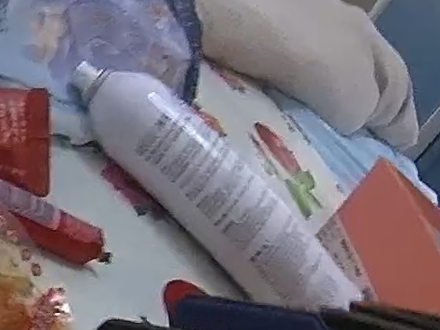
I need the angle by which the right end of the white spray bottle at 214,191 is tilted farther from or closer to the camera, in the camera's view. farther from the camera by 6 degrees
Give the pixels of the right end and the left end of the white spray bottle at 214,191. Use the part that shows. 337,326 and 75,71
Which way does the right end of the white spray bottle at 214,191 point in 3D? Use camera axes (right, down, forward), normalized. [0.76, 0.65, 0.08]
